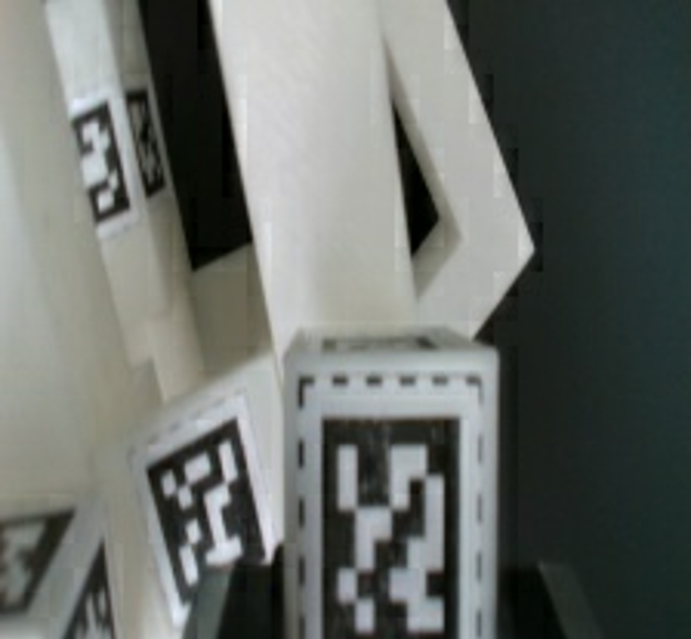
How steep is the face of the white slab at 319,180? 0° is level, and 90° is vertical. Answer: 1°
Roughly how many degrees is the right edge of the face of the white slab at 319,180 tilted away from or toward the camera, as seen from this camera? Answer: away by 4°
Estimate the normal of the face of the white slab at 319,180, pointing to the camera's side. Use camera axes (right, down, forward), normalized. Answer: [0.12, 0.24, -0.96]
